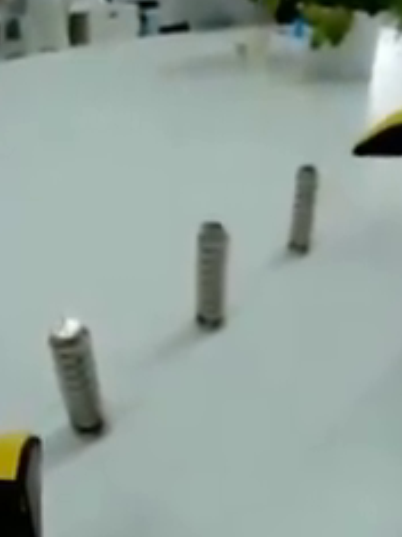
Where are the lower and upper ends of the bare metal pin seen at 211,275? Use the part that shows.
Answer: 210,328 and 213,222
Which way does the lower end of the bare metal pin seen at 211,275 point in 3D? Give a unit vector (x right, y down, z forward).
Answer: [-0.01, 0.83, 0.56]
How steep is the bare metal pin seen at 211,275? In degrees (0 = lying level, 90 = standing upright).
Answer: 88°
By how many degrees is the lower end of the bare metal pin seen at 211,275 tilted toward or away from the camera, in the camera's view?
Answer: 36° away
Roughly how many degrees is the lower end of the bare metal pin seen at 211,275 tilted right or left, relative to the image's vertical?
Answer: 2° left
